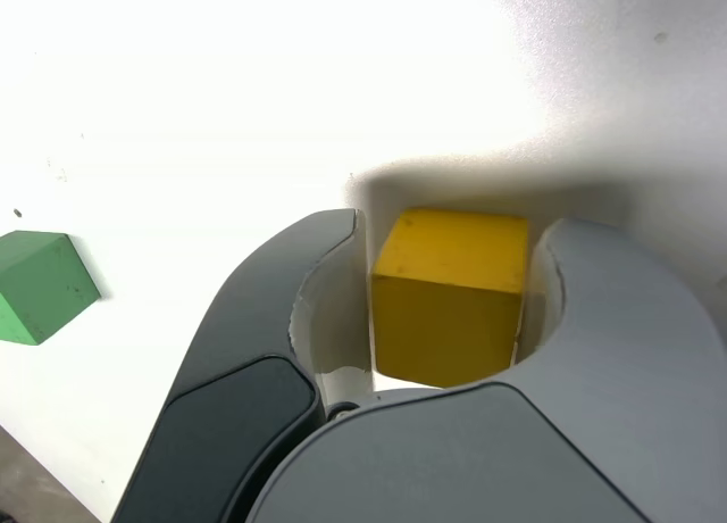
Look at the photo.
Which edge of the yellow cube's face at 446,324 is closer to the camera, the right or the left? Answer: the right edge
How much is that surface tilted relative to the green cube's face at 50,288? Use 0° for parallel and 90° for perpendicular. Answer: 88 degrees
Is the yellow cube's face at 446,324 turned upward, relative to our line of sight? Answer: no
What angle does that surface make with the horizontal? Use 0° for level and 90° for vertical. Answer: 7 degrees
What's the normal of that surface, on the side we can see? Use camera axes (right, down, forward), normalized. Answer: (-0.29, 0.45, -0.85)
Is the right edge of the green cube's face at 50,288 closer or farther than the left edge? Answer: farther
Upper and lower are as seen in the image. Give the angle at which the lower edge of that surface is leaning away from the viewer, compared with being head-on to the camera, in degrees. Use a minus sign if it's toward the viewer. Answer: 6
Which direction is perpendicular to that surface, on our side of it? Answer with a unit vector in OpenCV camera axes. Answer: (0.94, 0.05, -0.34)
